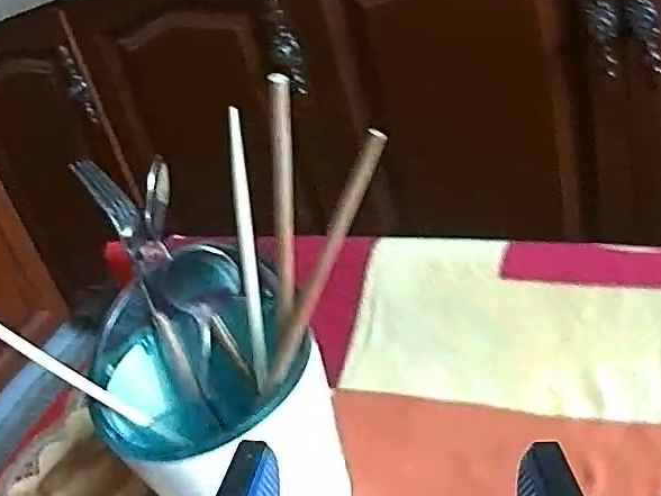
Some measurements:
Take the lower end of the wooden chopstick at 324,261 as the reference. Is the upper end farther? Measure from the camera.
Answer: no
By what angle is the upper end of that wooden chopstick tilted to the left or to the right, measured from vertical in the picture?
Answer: 23 degrees right
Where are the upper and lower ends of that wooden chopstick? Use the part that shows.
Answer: 381,132 and 269,392
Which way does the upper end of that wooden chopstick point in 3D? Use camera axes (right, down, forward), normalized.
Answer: (0.35, -0.82, -0.45)
